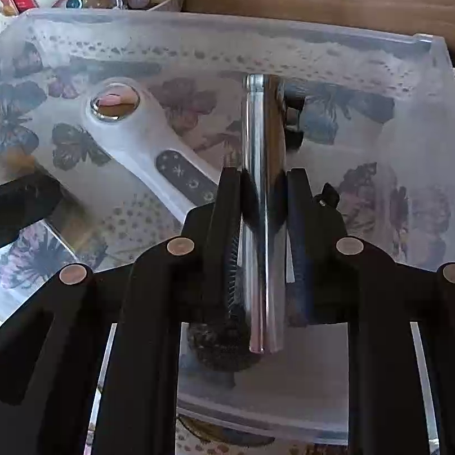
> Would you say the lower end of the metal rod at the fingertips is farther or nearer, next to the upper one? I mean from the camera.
nearer
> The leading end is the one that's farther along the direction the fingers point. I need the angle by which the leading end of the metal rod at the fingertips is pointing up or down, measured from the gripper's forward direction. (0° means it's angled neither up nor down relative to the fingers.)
41° up
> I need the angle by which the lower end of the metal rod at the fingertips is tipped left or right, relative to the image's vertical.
1° right
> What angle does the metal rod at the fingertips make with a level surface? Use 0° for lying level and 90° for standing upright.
11°
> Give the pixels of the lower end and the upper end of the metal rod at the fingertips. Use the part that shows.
(265, 353) and (262, 75)
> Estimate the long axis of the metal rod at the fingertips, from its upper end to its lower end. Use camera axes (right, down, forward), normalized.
(-0.03, 0.98, -0.21)
